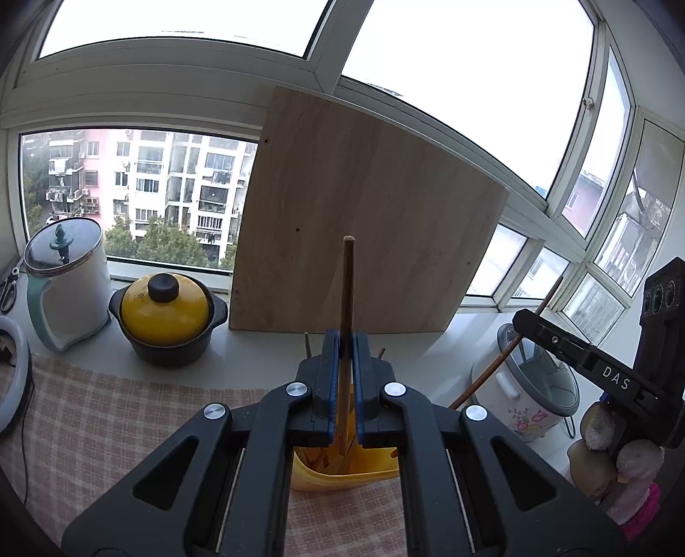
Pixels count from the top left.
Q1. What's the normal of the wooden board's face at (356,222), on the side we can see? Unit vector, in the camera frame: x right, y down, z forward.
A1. (0.34, 0.49, -0.80)

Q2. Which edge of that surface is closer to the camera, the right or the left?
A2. left

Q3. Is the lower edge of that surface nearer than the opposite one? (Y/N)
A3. N

